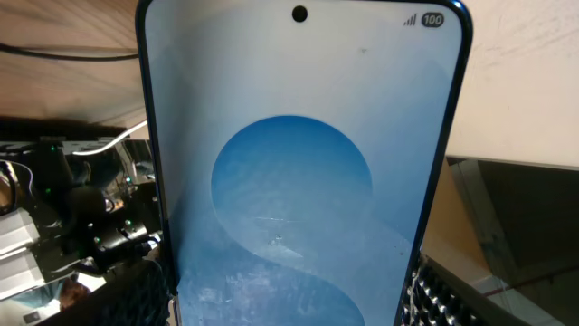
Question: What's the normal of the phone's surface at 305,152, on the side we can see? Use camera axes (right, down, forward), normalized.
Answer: x=-0.04, y=0.34, z=-0.94

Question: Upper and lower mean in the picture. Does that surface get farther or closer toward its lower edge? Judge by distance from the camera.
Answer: farther

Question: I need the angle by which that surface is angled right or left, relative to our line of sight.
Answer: 0 degrees

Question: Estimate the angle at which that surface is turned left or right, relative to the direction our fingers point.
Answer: left by 2 degrees

